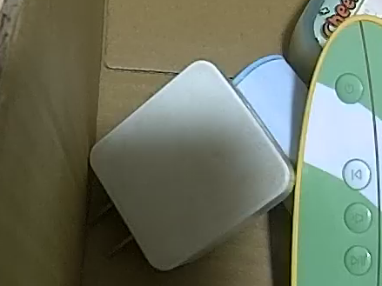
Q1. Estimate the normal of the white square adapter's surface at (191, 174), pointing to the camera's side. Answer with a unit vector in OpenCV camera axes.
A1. x=-0.29, y=-0.08, z=-0.95

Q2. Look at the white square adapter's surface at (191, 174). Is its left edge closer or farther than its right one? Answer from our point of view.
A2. farther

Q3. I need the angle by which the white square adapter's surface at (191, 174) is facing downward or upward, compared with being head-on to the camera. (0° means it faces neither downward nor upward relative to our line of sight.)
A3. up by 1 deg

